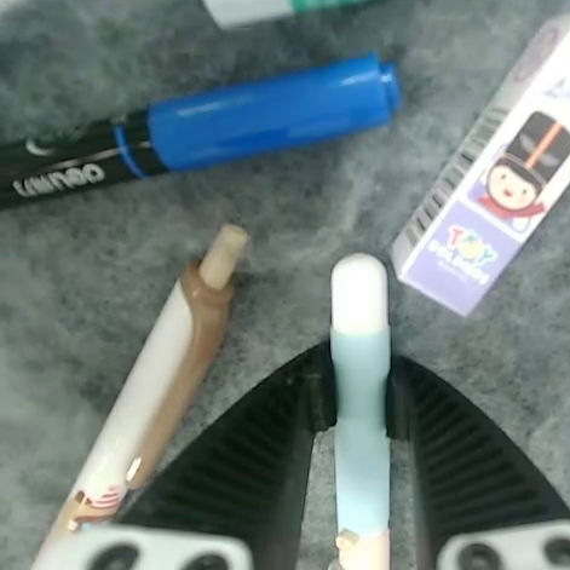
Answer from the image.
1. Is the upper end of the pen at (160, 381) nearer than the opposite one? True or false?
True
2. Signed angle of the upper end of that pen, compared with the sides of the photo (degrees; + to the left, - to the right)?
-27
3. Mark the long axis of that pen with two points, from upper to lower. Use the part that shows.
(239, 227) and (67, 567)
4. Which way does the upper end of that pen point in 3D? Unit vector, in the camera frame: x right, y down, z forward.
(0.45, -0.85, -0.28)
